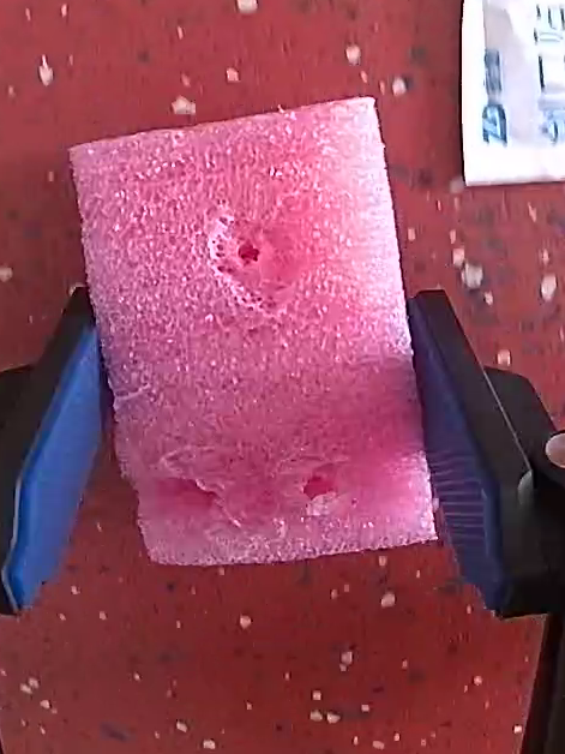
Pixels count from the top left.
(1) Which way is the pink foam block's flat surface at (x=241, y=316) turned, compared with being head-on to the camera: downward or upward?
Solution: Downward
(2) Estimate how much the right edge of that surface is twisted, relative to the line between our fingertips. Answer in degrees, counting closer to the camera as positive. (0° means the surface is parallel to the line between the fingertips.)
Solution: 4
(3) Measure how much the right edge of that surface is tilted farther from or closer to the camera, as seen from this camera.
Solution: 5° closer to the camera
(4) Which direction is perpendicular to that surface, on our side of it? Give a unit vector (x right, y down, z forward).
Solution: (-0.03, 0.25, -0.97)
